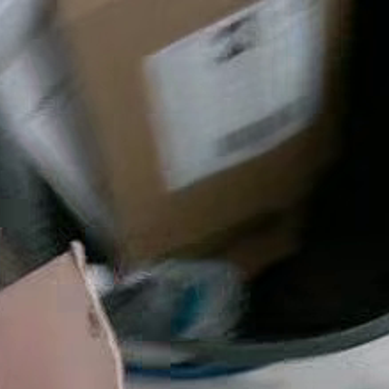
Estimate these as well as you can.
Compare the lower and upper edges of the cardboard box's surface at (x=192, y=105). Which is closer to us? upper
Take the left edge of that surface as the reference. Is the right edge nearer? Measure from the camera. no
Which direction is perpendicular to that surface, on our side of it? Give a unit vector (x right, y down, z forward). [0.46, 0.58, -0.67]
